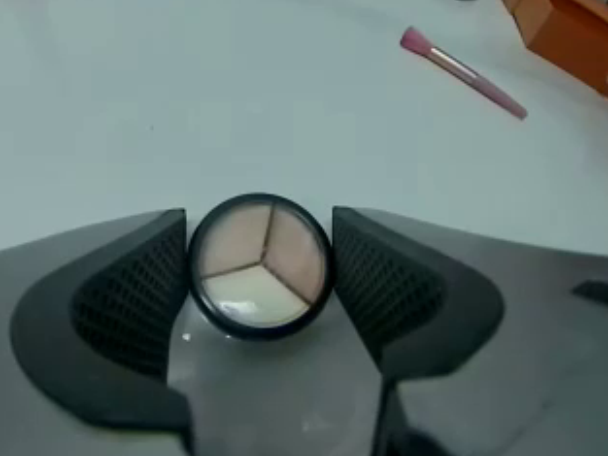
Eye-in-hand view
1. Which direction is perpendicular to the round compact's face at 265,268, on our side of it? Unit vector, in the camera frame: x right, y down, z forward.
[0.22, -0.09, -0.97]
